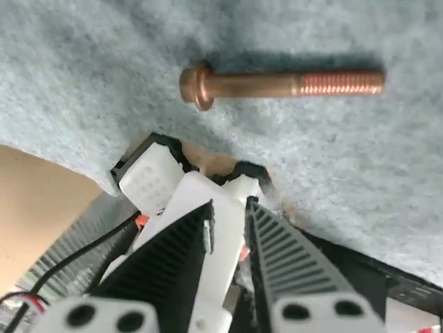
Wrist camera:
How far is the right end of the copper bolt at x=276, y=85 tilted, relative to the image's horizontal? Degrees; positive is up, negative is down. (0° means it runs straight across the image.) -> 1
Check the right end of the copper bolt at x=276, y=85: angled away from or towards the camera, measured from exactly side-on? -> Towards
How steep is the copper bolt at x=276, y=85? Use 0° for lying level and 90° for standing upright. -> 1°
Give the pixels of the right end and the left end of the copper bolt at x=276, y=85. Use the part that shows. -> x=384, y=83 and x=179, y=87
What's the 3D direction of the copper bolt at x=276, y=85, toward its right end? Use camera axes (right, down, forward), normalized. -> (0.91, 0.08, -0.40)
